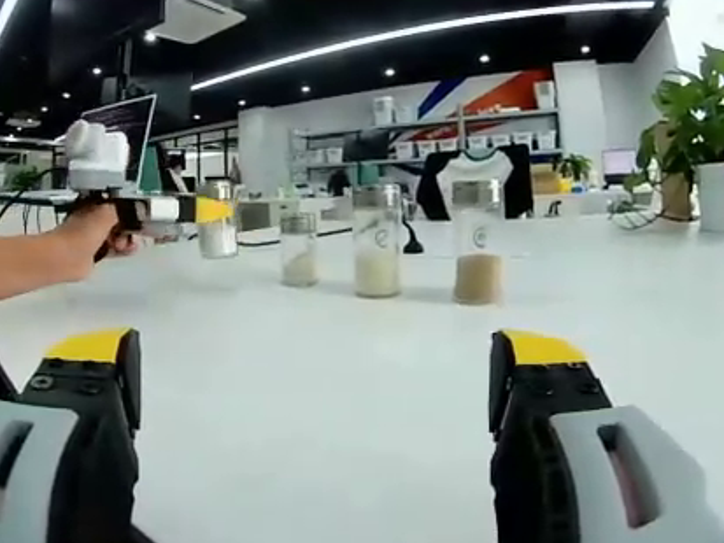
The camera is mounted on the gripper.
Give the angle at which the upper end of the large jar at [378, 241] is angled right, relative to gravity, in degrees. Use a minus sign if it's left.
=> 0
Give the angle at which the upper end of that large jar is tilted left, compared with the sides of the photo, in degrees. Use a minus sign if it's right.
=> 1
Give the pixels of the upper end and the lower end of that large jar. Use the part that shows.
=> [377, 185] and [378, 297]
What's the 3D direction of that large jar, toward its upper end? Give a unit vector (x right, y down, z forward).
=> [-0.01, -0.98, -0.21]
